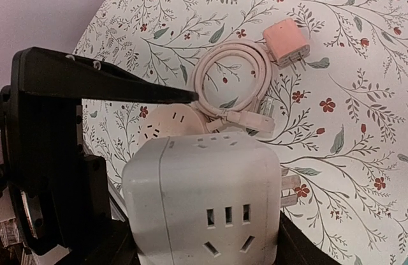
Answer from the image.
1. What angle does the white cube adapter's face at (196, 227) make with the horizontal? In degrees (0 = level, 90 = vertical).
35 degrees
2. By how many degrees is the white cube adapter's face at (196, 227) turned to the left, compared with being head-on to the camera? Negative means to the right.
-3
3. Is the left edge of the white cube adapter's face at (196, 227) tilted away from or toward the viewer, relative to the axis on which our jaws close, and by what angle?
Toward the viewer by 5 degrees
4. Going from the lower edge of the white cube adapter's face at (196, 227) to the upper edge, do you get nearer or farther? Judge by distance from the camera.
Nearer
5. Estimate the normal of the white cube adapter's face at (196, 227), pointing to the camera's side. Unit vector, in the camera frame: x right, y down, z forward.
x=0.07, y=0.16, z=-0.98
